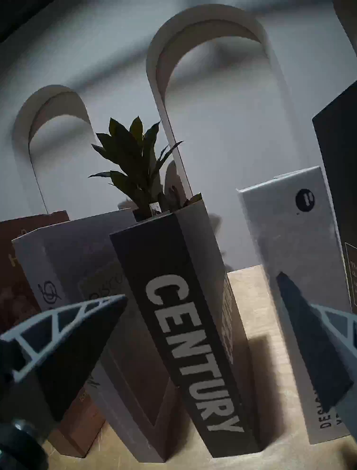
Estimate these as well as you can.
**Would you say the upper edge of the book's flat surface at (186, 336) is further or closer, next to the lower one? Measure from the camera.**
closer

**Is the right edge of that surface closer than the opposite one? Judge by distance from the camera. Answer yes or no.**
yes

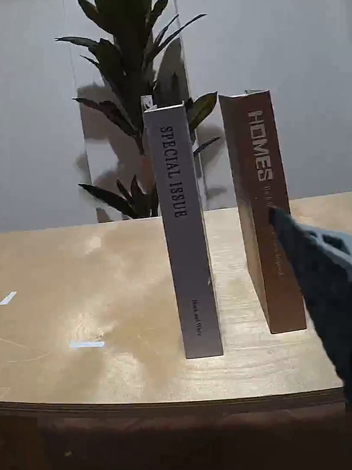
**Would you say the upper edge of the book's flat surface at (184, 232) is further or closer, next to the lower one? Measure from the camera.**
closer

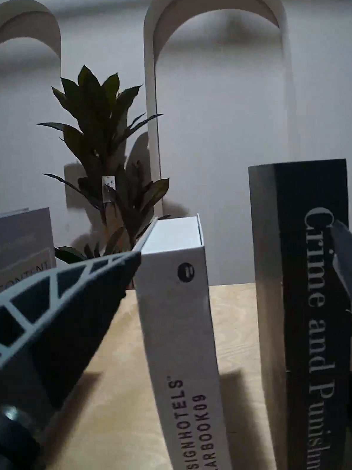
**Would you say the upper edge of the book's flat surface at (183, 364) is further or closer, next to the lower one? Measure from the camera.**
closer

